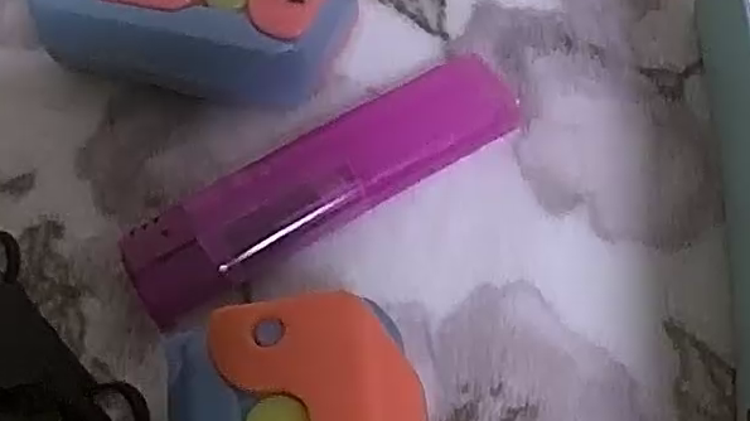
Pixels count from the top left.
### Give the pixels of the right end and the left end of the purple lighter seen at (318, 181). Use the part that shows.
(508, 80) and (132, 291)

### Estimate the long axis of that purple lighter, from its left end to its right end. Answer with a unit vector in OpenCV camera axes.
x=0.86, y=-0.49, z=0.15

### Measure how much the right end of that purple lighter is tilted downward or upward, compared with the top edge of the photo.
Up by 29°.

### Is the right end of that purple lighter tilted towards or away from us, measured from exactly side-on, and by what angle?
Away by 7°.

